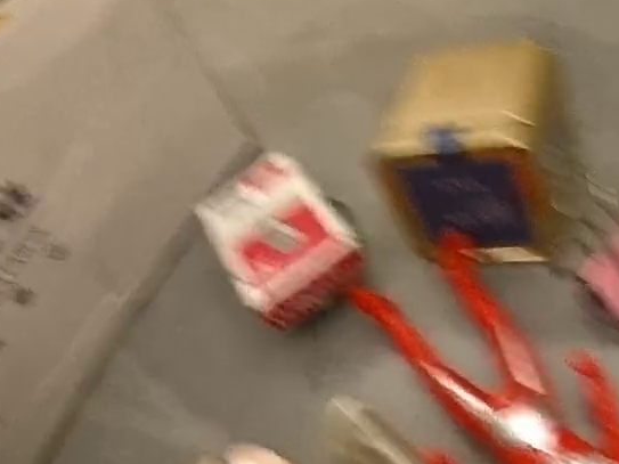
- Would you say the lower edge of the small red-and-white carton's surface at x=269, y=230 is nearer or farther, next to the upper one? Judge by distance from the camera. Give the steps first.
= Normal (right, down, forward): (-0.46, -0.68, -0.57)
Result: Nearer.
